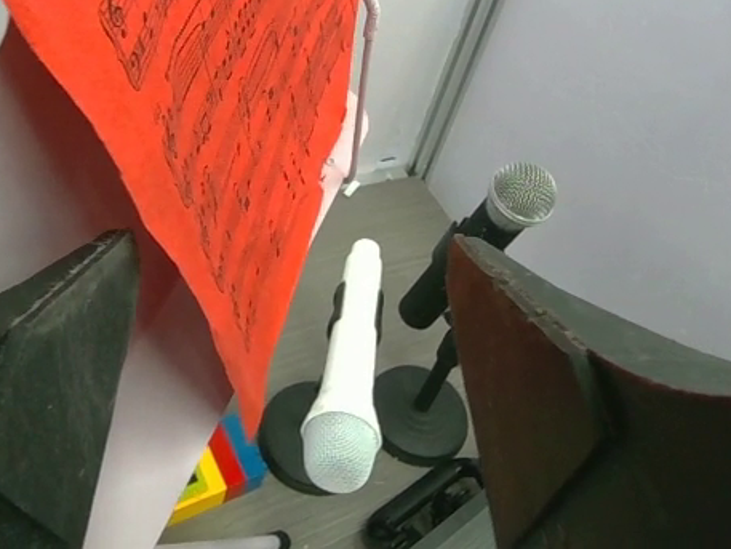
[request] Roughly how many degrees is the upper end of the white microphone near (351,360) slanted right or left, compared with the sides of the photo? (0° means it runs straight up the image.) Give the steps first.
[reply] Ends: upper (368,239); lower (332,492)
Result: 8 degrees right
